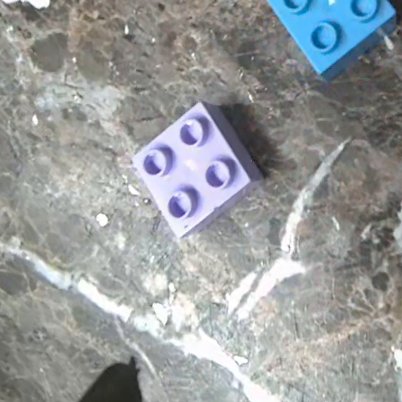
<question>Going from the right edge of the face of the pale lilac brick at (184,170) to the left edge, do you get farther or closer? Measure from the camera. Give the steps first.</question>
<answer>Normal (right, down, forward): x=-0.32, y=0.05, z=-0.95
Result: farther</answer>
